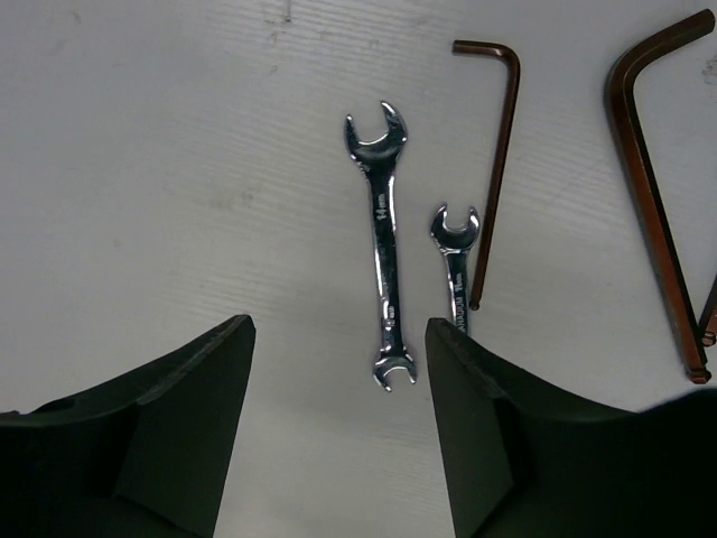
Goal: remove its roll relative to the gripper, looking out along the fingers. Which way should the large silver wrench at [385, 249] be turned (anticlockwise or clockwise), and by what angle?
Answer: turn it 8° clockwise
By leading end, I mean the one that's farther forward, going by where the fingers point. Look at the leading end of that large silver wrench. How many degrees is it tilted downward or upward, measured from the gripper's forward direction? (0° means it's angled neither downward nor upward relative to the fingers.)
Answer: 57° up
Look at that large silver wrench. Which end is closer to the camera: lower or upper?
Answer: upper
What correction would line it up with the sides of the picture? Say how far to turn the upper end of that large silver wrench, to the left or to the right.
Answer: turn it 5° right
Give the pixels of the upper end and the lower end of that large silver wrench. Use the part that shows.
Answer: [371, 102] and [398, 391]
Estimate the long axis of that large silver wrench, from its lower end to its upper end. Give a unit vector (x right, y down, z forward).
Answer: (-0.11, -0.95, -0.29)
